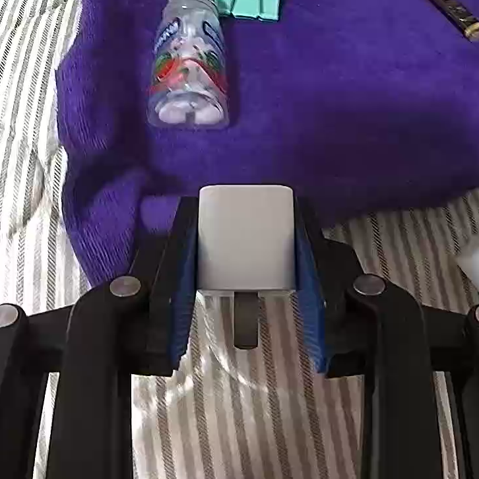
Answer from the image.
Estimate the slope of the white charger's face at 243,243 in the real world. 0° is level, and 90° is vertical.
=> 8 degrees
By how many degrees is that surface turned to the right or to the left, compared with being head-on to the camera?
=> 5 degrees to the right
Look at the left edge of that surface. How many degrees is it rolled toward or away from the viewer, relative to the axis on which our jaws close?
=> 5 degrees toward the viewer
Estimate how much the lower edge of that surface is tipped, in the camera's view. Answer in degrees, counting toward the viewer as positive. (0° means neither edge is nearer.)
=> 6
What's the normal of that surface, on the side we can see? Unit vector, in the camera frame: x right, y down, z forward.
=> [0.08, -0.12, -0.99]
